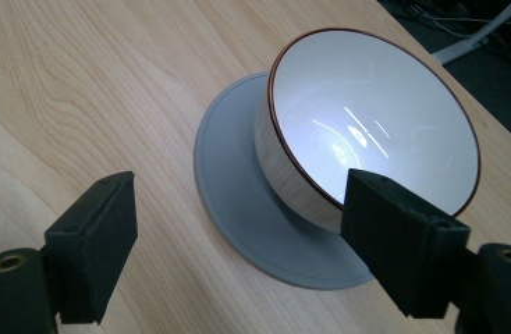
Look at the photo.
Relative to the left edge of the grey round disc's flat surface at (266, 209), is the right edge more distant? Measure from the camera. yep
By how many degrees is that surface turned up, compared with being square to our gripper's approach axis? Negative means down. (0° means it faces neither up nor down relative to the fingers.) 42
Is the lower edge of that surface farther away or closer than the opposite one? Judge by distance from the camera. closer
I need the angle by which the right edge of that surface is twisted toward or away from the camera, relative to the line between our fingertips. away from the camera by 11 degrees
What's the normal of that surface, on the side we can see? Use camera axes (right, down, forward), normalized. [0.32, -0.40, -0.86]
